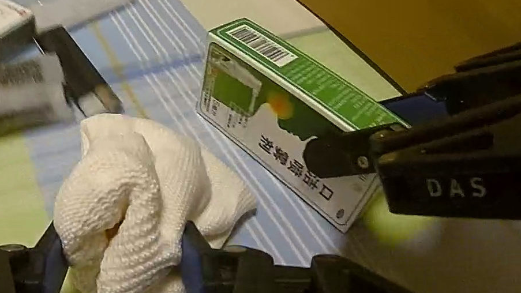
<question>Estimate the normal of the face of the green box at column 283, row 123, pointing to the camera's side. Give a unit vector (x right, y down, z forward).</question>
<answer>x=-0.63, y=0.46, z=-0.63</answer>
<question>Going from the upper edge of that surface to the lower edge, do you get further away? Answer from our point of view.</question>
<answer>yes</answer>
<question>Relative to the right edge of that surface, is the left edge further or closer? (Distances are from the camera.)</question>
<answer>further</answer>
